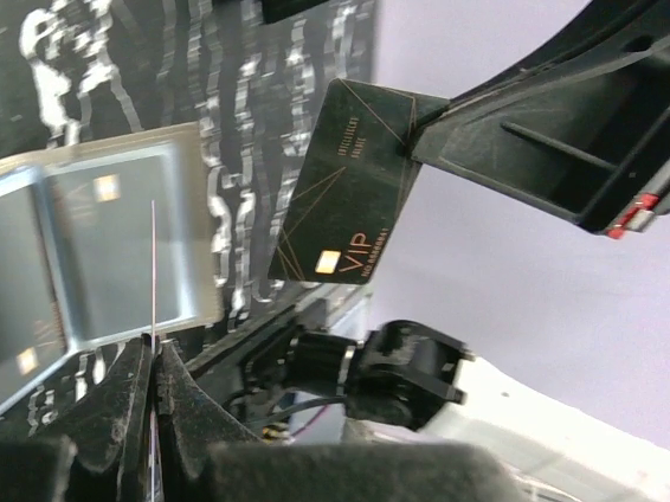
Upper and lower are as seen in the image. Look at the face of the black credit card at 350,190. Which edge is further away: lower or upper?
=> Lower.
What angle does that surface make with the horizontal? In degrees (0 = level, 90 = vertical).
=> 53 degrees.
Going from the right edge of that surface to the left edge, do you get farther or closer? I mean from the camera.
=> Closer.
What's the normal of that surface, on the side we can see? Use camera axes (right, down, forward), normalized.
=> (0.32, 0.45, -0.83)
